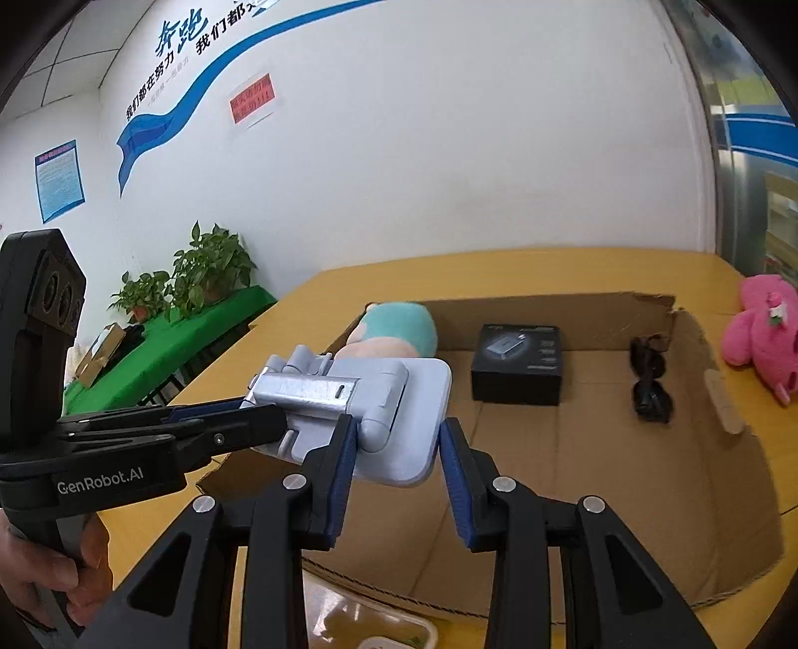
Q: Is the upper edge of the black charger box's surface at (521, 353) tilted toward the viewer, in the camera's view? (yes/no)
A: no
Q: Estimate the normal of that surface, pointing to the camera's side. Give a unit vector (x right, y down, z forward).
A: (-0.20, -0.86, -0.48)
